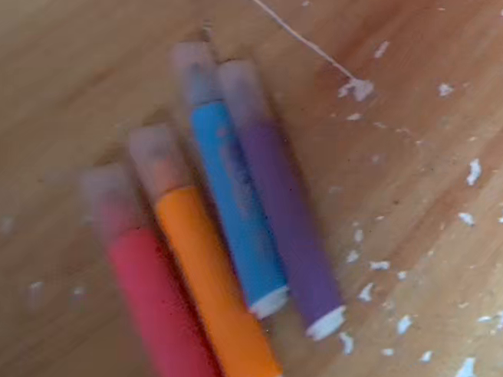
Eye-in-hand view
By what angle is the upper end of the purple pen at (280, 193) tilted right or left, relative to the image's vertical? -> 20 degrees left
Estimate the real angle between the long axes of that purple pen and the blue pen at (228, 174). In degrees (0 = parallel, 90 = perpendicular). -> 1 degree
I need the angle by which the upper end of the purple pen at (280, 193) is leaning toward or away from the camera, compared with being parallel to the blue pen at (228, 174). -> 0 degrees
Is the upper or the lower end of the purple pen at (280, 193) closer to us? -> Lower
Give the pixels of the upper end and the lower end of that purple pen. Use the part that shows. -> (231, 60) and (331, 334)
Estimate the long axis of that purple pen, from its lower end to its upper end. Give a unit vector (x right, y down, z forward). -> [-0.38, -0.87, 0.32]
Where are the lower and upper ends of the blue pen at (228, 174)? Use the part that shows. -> (271, 313) and (186, 41)
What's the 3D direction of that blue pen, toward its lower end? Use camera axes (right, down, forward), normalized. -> [0.36, 0.87, -0.32]
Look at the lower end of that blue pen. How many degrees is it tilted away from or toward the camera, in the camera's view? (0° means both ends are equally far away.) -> 21 degrees toward
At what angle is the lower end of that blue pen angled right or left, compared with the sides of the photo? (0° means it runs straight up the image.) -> 17 degrees right
